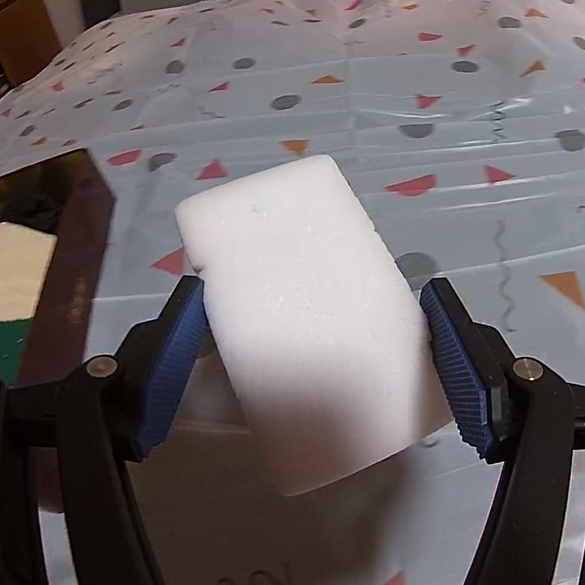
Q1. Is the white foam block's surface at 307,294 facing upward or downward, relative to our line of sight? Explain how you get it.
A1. Normal (right, down, forward): x=-0.04, y=-0.38, z=-0.93
Result: Up.

